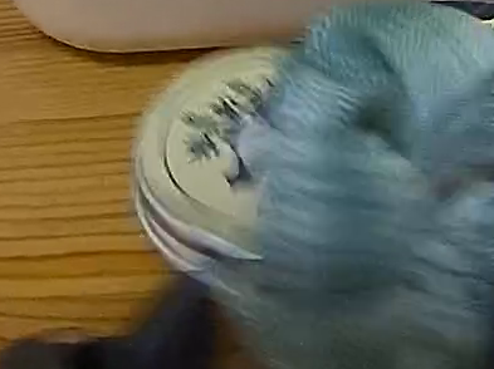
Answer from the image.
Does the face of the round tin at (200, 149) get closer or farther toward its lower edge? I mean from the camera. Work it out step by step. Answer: Normal (right, down, forward): x=-0.05, y=-0.58, z=-0.81
Result: closer
